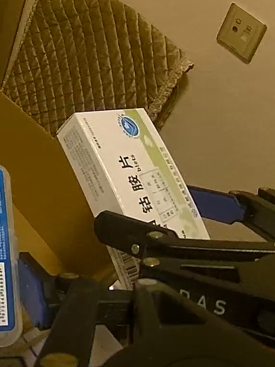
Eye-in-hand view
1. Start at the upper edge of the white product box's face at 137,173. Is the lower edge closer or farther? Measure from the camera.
closer
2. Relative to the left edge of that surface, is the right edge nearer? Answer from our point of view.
no
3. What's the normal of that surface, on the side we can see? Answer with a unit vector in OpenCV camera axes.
(0.63, -0.45, -0.63)
